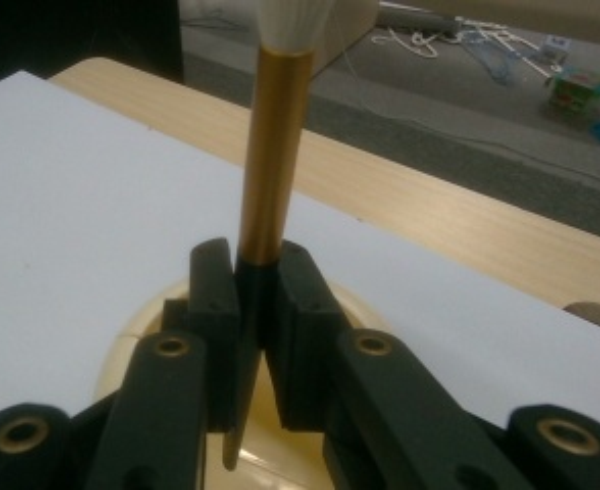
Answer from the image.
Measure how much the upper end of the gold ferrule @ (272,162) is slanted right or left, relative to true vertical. Right by 3 degrees.
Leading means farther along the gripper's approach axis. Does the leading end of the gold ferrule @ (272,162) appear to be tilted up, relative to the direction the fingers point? No.
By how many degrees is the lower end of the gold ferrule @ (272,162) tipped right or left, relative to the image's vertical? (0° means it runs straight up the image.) Left by 7 degrees.
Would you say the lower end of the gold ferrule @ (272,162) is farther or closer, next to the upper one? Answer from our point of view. Farther.
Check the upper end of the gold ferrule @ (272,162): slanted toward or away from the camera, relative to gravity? Away from the camera.
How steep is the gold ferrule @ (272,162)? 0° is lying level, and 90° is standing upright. 75 degrees.
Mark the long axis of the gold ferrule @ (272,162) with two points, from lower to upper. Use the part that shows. (258,265) and (286,49)
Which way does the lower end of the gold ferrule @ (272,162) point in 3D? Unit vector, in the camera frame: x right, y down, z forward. x=-0.15, y=0.81, z=0.56
